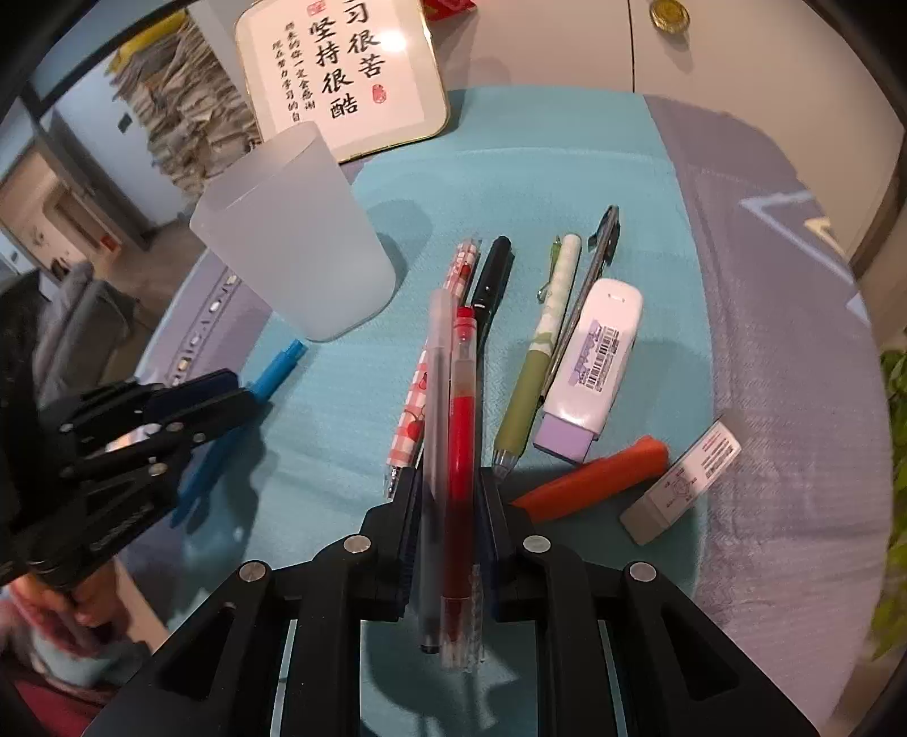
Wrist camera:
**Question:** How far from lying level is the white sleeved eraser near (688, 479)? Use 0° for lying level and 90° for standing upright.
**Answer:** 0°.

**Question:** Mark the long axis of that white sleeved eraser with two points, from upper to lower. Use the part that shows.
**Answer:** (742, 419) and (629, 533)

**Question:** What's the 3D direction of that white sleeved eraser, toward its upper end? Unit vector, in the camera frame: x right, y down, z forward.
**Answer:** x=0.83, y=-0.56, z=0.06

